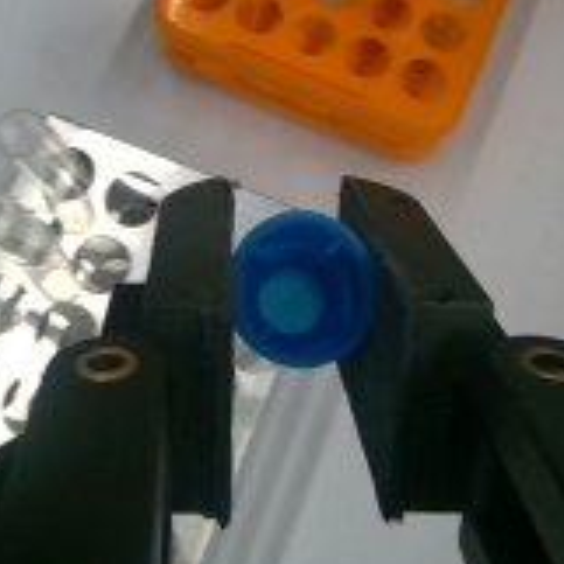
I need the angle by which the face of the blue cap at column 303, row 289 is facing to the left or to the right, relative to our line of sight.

Right by 1°

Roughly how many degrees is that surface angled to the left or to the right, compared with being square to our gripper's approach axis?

Left by 6°

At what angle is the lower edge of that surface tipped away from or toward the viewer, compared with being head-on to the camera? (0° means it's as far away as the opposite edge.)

Away by 14°

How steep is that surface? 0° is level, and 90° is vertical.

26°

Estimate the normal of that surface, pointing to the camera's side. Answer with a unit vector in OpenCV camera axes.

x=-0.01, y=0.23, z=-0.97

